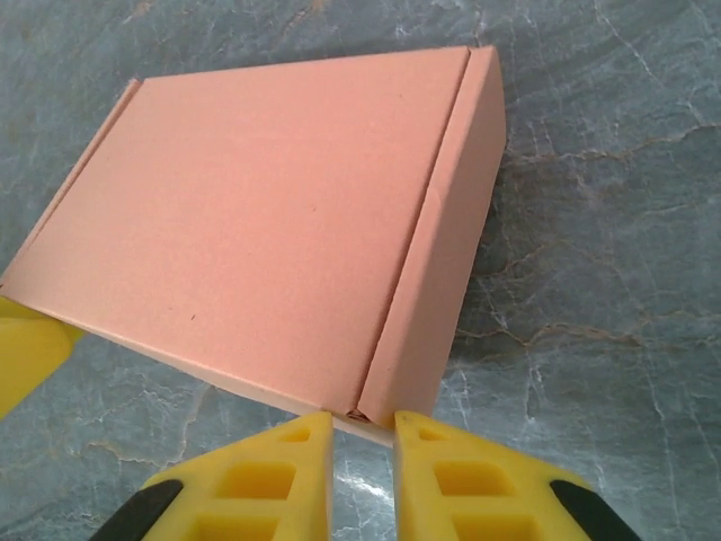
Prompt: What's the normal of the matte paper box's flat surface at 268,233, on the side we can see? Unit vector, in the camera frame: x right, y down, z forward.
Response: [-0.38, -0.40, -0.84]

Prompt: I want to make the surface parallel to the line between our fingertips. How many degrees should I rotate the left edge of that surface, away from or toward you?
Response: Turn it toward me by 22 degrees.

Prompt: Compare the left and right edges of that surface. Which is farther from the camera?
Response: The left edge.

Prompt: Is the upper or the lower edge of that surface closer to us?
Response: The lower edge.

